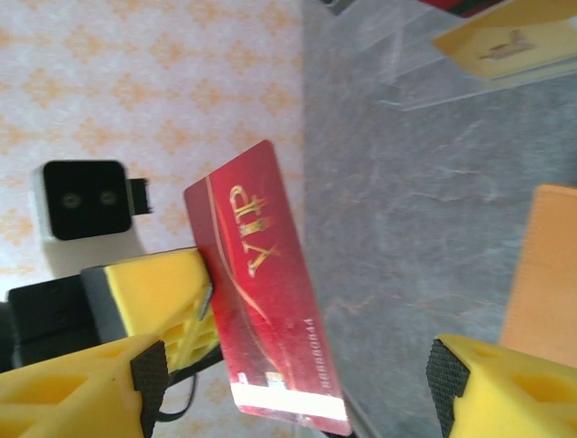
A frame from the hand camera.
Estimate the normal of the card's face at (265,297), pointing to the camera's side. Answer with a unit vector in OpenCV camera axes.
(-0.70, 0.16, -0.70)
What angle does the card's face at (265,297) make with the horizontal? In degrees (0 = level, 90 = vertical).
29°
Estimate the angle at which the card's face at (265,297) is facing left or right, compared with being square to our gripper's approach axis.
44° left
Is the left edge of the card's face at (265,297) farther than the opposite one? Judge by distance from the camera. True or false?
true
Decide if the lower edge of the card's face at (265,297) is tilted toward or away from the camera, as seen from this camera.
away from the camera
